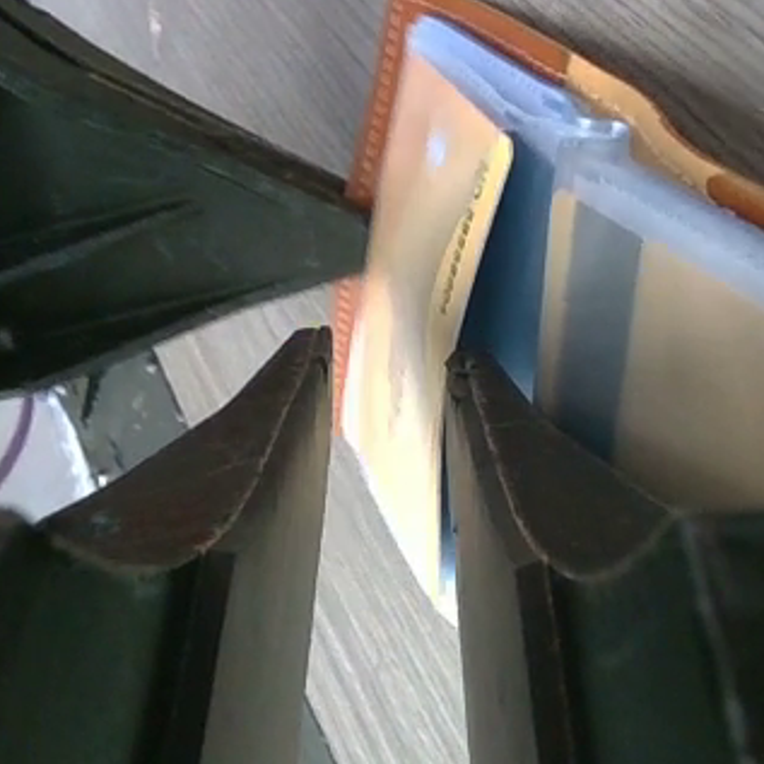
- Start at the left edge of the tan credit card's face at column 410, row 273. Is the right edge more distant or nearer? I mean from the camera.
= Nearer.
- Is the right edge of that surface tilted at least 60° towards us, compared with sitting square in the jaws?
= Yes.
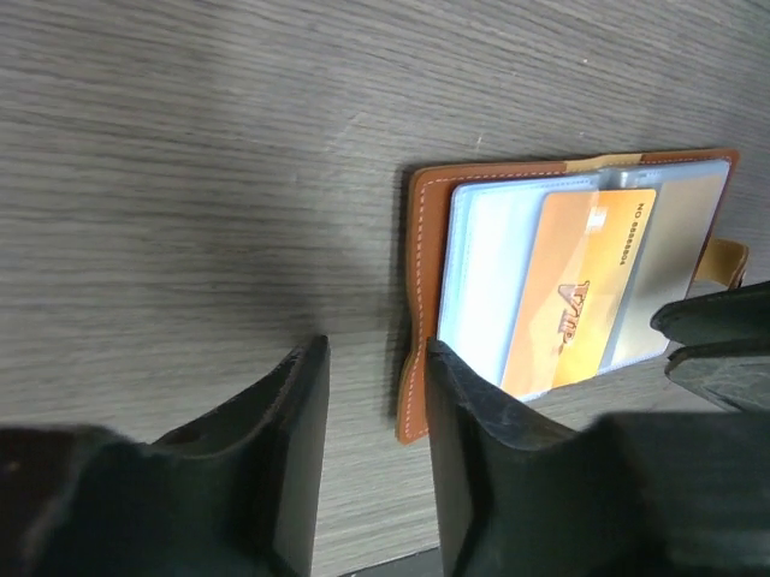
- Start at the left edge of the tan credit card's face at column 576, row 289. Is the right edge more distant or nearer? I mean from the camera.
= More distant.
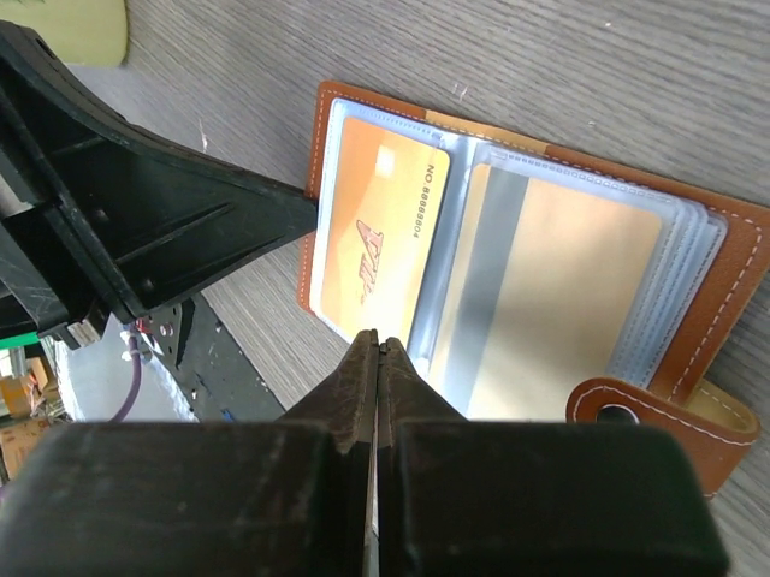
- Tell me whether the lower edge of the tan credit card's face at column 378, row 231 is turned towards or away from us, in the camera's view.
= Away from us.
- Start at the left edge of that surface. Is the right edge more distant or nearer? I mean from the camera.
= Nearer.
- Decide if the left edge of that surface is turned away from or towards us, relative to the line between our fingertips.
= Away from us.
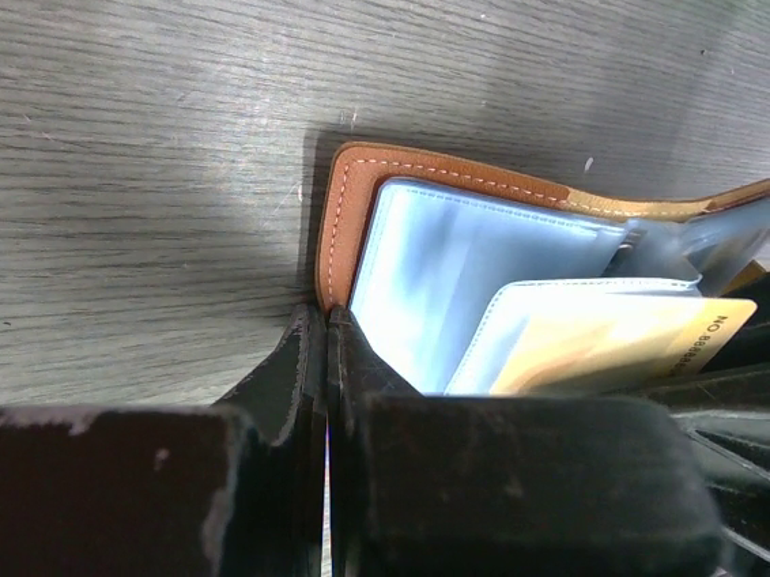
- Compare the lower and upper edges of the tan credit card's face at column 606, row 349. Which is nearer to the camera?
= The upper edge.
